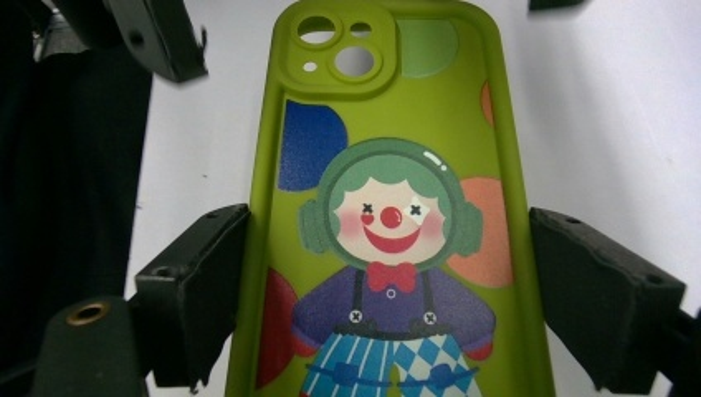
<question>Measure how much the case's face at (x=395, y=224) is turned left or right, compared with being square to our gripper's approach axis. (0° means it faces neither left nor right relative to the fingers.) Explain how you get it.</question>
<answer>Normal (right, down, forward): [0.00, -0.33, -0.94]
Fingers: [0.00, -0.31, 0.95]
Result: Left by 1 degree</answer>
